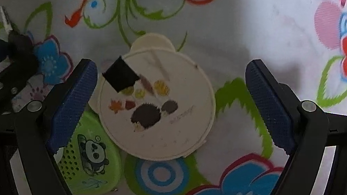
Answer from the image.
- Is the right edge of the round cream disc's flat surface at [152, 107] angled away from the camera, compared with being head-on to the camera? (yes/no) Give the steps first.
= Normal (right, down, forward): x=-0.09, y=0.12, z=-0.99
Result: no
